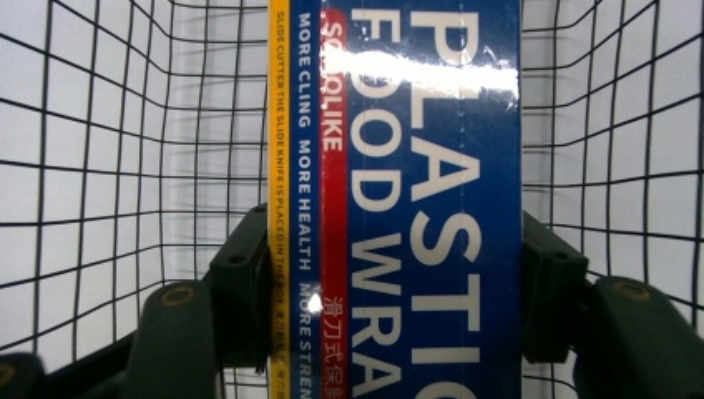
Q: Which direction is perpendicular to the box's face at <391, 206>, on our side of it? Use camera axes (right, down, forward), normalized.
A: (0.00, 0.01, -1.00)
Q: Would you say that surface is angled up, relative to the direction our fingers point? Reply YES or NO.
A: YES
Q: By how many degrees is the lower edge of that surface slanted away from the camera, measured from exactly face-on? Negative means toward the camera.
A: 2
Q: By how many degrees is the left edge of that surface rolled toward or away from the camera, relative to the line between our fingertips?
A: 0°
